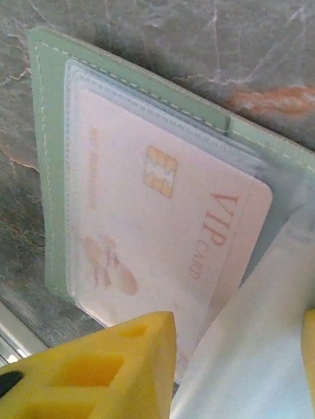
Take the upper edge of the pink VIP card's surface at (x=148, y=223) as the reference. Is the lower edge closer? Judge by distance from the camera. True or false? false
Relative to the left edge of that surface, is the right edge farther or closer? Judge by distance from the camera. closer
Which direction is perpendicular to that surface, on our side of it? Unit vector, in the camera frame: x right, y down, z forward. x=-0.63, y=0.46, z=-0.63
